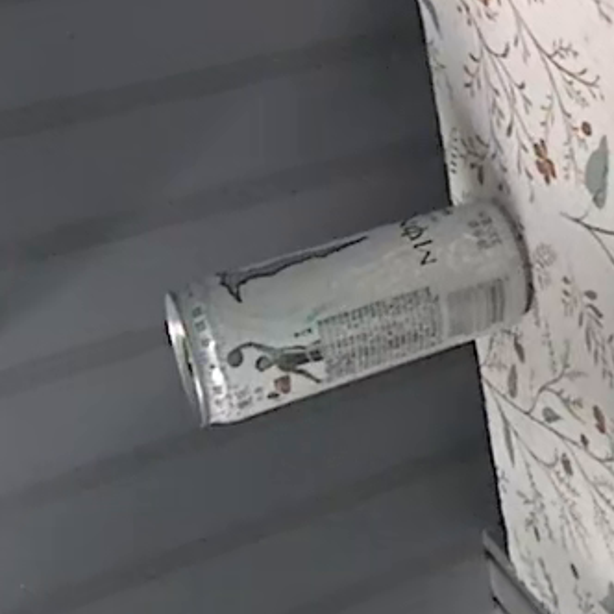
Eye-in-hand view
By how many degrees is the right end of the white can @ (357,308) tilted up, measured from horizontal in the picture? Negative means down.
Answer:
20
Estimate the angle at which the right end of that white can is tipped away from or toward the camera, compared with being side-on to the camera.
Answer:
15 deg away.
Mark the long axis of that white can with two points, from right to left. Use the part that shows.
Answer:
(523,247) and (180,373)
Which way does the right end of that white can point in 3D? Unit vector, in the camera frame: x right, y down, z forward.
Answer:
x=0.93, y=-0.31, z=0.21
